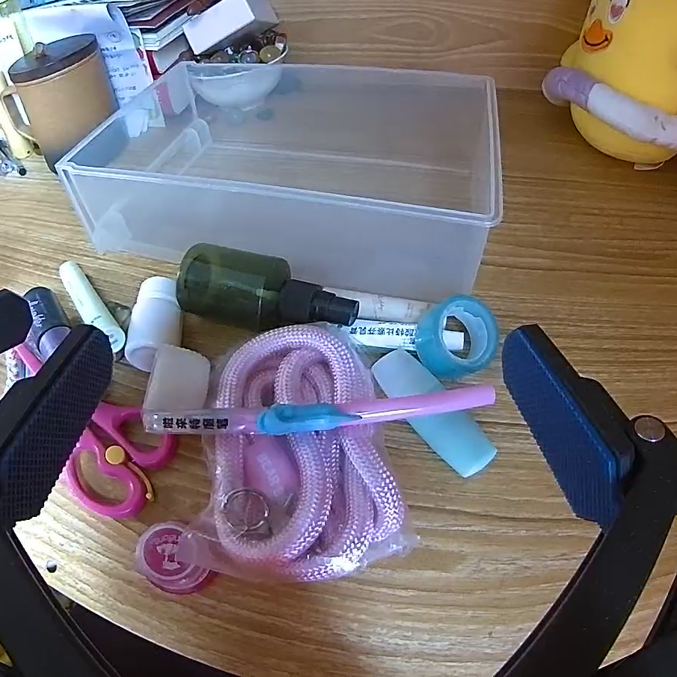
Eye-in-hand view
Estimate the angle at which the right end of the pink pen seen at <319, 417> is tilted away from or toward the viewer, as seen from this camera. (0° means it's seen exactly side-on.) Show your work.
Ends: right <495, 393>; left <142, 420>
Axis, left to right (right, down, forward): x=0.99, y=-0.08, z=0.06
Result: 0°.
